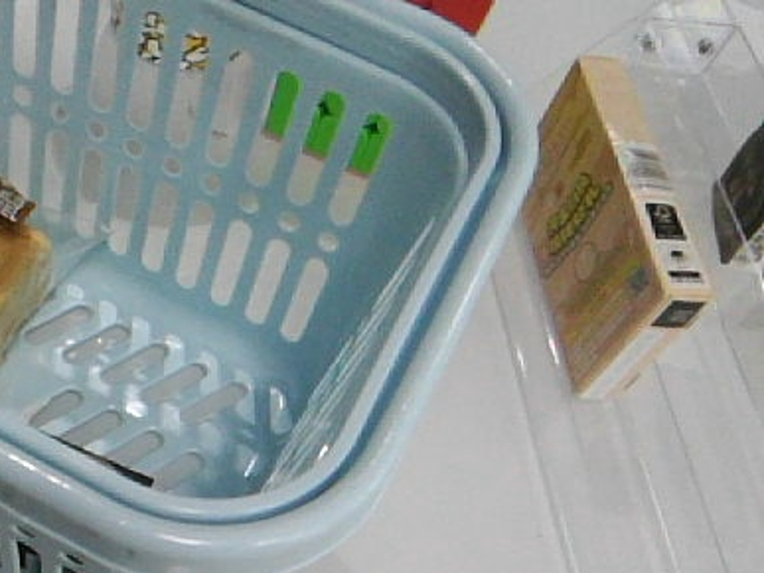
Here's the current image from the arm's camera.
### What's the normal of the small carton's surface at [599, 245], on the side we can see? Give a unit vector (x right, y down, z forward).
(-0.93, -0.06, -0.35)

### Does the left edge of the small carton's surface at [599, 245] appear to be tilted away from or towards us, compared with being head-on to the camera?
Away

